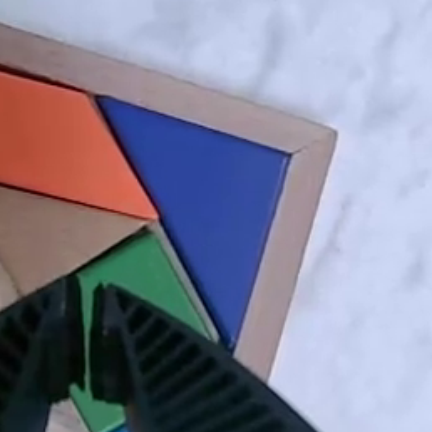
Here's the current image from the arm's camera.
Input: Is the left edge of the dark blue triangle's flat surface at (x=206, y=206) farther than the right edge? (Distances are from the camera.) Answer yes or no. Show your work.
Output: Normal (right, down, forward): [0.19, -0.01, -0.98]
Result: no
